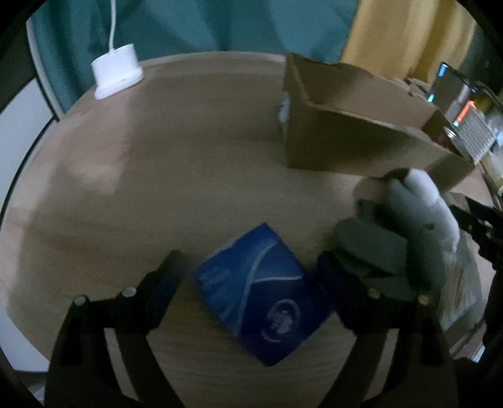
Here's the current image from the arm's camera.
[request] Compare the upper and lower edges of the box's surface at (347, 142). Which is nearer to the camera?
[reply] upper
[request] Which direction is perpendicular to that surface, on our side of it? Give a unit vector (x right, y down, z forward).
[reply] [-0.05, 0.91, -0.40]
